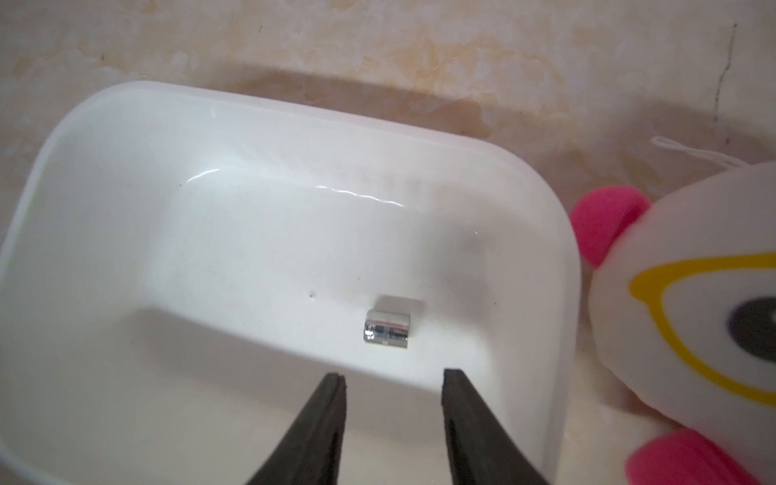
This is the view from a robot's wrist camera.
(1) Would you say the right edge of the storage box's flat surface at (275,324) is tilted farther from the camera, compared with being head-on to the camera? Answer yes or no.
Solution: No
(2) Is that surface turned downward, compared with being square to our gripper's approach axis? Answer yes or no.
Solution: No
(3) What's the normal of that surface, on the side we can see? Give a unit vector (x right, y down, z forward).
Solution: [-0.09, -0.08, -0.99]
